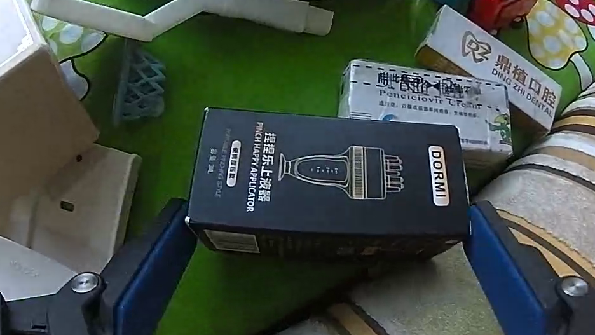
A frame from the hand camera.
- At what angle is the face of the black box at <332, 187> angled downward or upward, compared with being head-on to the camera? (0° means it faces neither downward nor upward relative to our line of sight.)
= 23° upward.
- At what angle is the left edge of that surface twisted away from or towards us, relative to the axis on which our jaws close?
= 6° towards us.
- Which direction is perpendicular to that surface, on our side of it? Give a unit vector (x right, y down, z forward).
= (0.05, -0.43, -0.90)
